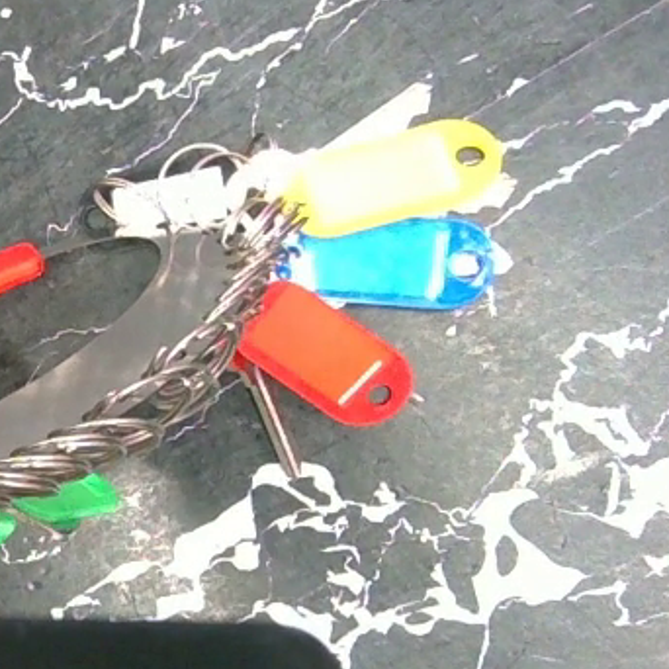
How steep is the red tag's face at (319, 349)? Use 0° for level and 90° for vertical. 26 degrees
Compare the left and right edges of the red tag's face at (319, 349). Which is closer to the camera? Left
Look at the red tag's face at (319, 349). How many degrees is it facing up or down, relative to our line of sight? 6 degrees down
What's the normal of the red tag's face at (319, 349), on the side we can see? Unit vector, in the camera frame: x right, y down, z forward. (0.42, 0.07, -0.91)
